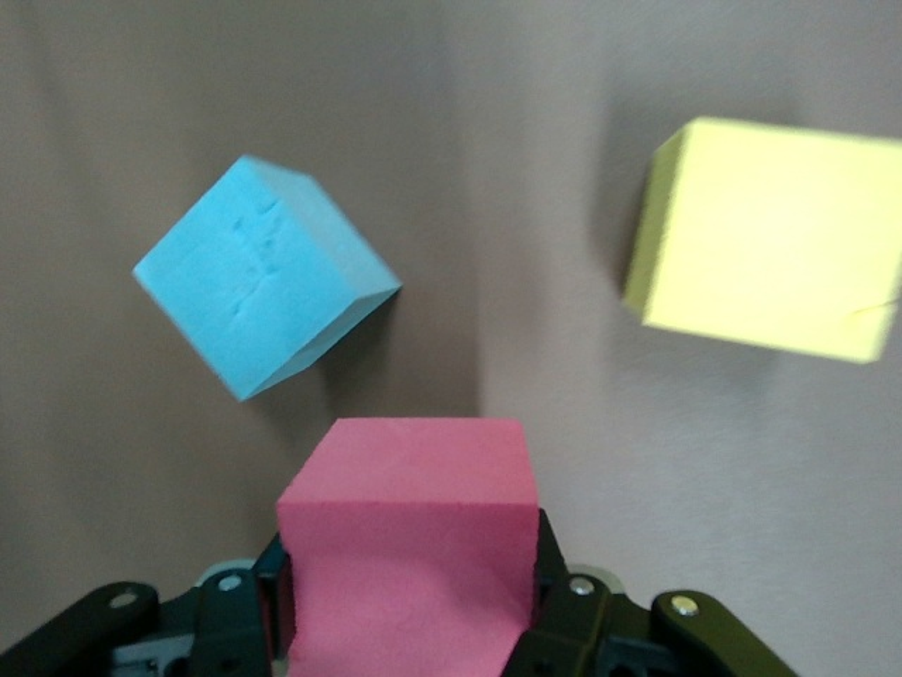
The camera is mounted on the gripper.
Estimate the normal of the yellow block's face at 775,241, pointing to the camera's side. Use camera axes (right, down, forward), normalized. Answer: x=-0.21, y=0.17, z=-0.96
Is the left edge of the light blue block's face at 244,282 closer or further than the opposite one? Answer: further
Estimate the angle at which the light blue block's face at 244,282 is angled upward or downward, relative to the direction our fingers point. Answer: 4 degrees down
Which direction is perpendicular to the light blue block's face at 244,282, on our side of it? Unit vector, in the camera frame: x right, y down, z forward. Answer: x=-0.18, y=0.14, z=-0.97
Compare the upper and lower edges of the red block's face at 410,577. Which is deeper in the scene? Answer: lower
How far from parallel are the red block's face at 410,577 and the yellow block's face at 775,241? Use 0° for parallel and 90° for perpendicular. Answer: 10 degrees
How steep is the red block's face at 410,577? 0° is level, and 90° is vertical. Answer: 9 degrees
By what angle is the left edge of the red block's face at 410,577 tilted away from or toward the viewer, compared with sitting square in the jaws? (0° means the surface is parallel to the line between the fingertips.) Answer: 2 degrees away
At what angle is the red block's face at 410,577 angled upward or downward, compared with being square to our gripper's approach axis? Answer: 4 degrees down
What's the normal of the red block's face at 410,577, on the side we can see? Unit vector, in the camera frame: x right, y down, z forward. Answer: x=-0.04, y=0.15, z=-0.99
